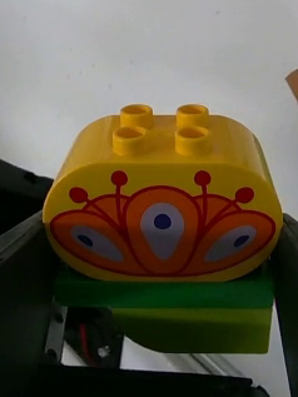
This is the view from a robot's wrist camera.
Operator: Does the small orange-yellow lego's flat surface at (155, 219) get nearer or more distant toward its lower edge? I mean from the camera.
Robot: more distant
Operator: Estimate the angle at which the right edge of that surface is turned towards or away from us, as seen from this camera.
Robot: towards by 8 deg
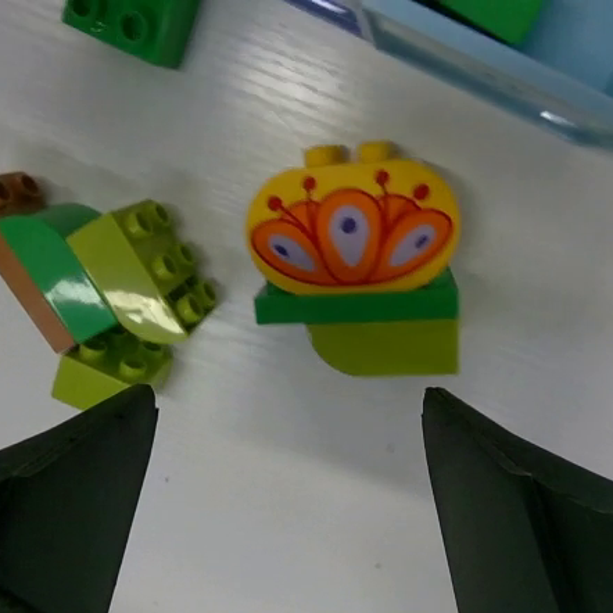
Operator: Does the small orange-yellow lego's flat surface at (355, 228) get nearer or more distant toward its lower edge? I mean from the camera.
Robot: more distant
